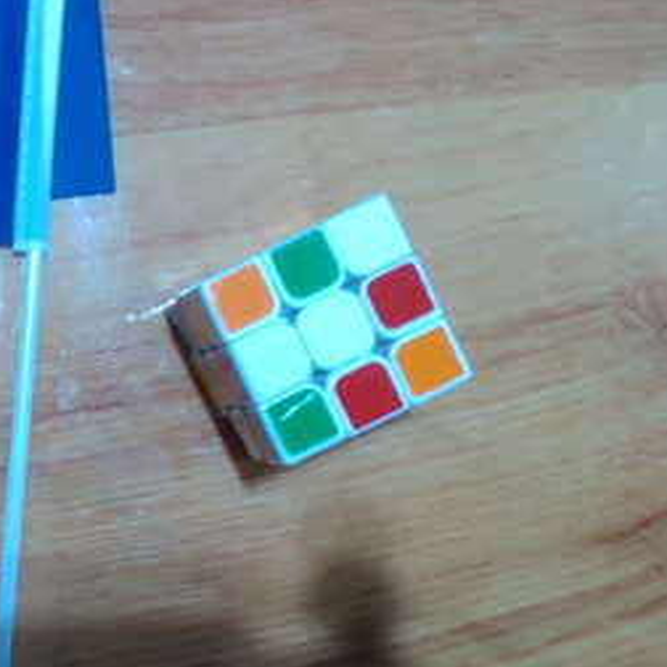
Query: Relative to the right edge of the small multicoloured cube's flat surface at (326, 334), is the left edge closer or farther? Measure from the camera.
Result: Closer
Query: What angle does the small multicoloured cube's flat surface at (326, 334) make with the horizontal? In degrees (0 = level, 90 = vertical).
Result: 2 degrees
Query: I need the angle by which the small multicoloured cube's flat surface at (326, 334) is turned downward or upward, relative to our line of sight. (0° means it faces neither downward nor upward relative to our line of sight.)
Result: Up by 3 degrees
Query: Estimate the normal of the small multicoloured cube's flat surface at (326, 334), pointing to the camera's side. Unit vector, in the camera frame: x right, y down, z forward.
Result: (0.26, -0.05, -0.97)
